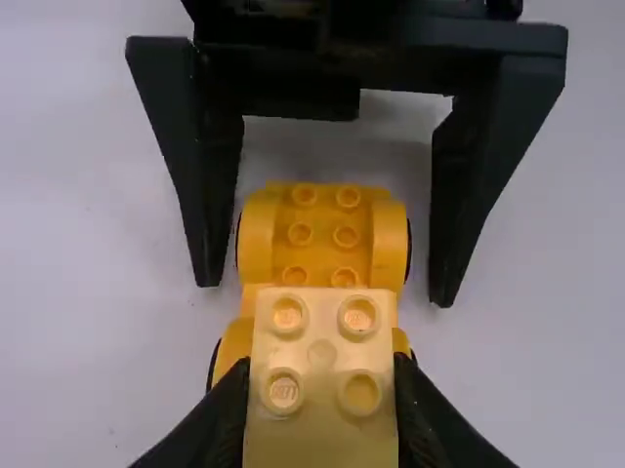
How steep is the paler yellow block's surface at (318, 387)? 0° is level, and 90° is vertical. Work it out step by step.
Normal (right, down, forward): (-0.05, -0.37, -0.93)
Up: (-0.01, -0.45, -0.89)
Result: 6°.

